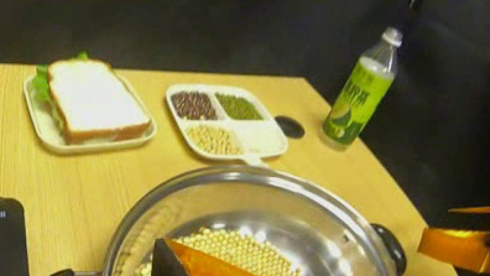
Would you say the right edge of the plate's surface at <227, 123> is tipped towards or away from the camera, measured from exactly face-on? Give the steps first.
Normal (right, down, forward): (0.38, -0.71, -0.60)
Result: Away from the camera

